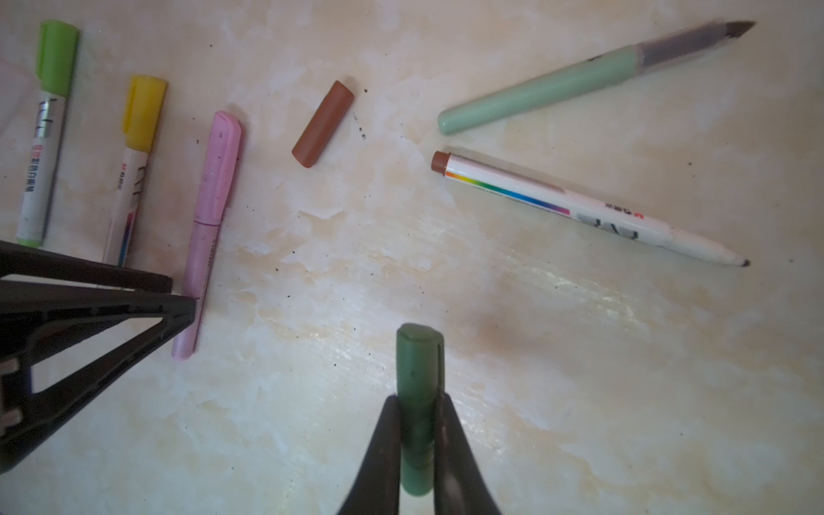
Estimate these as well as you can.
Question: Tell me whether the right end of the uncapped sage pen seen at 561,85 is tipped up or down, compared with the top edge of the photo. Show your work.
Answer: Ends: right 755,23; left 438,125
Result: up

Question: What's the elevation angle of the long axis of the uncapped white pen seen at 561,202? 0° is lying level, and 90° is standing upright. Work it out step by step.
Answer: Ends: right 748,265; left 433,159
Axis, left to right (right, down, forward): [0.92, 0.35, -0.16]
Up: [-0.23, 0.08, -0.97]
Result: 2°

